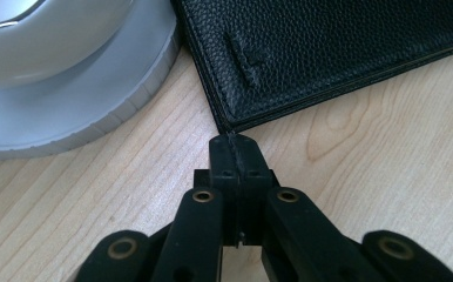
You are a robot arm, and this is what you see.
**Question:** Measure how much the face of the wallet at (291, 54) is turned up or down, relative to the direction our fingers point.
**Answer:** up by 31 degrees

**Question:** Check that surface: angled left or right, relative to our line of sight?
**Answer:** right

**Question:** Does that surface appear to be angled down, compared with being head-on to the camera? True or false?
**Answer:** false

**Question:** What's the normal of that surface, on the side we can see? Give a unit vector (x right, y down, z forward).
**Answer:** [0.10, -0.22, -0.97]

